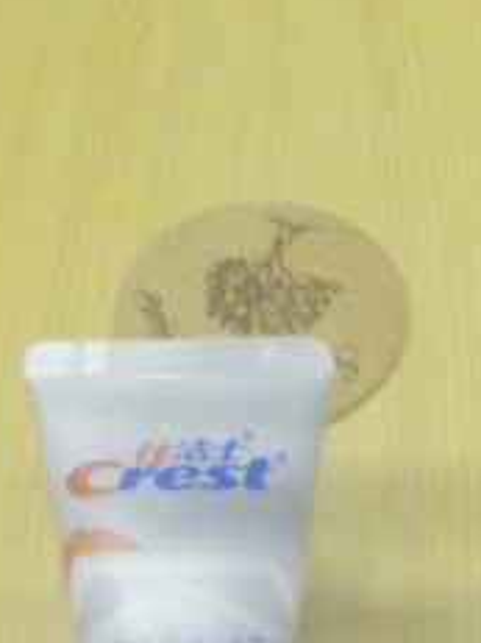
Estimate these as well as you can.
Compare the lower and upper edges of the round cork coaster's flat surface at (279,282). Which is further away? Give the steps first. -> Normal (right, down, forward): [-0.09, -0.63, -0.77]
Result: the upper edge
